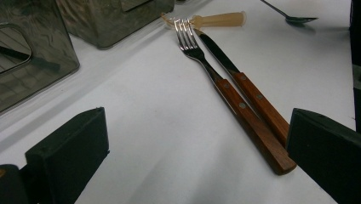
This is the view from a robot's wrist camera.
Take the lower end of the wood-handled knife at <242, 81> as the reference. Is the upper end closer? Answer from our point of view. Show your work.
Ends: upper <196, 27>; lower <292, 141>
Axis, lower to upper (right, down, forward): (-0.32, -0.70, 0.63)
Result: no
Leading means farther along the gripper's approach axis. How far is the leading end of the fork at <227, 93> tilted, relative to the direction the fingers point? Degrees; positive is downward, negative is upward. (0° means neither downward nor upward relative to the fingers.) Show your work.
Ends: upper <172, 23>; lower <289, 171>
Axis, lower to upper (right, down, forward): (-0.38, -0.70, 0.61)
Fingers: (0.00, -0.32, 0.95)
Result: -30
